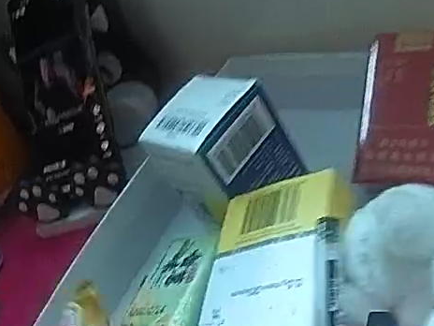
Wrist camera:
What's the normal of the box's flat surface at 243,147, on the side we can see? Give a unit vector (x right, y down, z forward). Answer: (0.62, 0.13, -0.77)
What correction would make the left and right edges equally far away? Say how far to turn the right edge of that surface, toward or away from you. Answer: Turn it toward me by 41°.
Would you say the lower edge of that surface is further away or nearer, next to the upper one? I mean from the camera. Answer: Further away.
